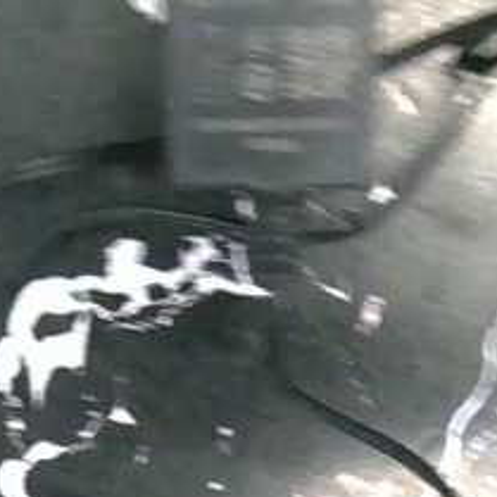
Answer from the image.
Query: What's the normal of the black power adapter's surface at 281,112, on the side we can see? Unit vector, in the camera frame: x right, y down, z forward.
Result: x=-0.12, y=0.31, z=-0.94
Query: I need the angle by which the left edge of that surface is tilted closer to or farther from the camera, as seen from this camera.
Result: 6° farther.
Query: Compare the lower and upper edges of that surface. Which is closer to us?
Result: Upper.
